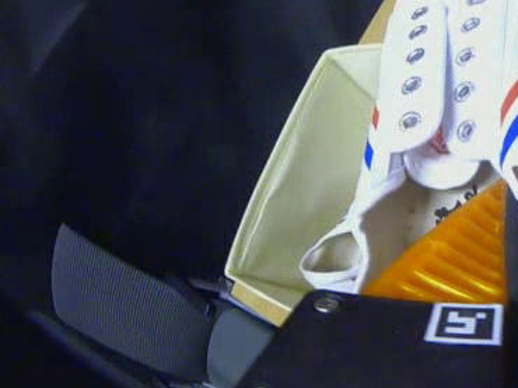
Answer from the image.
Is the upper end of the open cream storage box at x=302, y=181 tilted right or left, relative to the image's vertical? Right
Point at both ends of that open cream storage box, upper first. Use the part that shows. x=368, y=43 and x=254, y=317
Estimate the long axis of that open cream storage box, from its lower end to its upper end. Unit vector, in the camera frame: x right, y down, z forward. (0.40, -0.92, 0.01)
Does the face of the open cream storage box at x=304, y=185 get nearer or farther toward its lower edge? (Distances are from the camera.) Farther
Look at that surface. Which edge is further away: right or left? Right
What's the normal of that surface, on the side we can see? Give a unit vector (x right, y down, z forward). (0.44, 0.17, -0.88)
